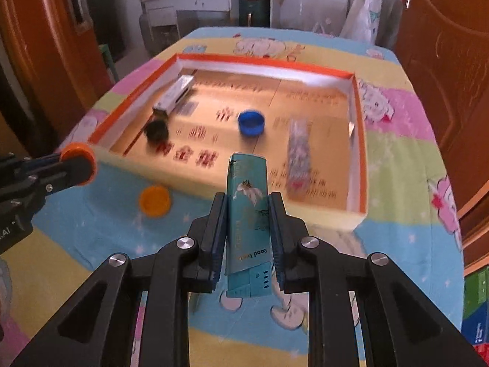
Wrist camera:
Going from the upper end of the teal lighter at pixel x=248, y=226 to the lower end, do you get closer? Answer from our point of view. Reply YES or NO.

YES

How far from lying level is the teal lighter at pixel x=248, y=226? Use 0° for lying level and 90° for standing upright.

8°.

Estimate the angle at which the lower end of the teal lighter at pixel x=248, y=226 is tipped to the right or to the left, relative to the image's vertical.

1° right.

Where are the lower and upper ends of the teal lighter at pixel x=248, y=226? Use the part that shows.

x=249, y=298 and x=247, y=152

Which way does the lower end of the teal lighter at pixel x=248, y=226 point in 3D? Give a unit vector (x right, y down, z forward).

[0.00, 0.91, -0.42]

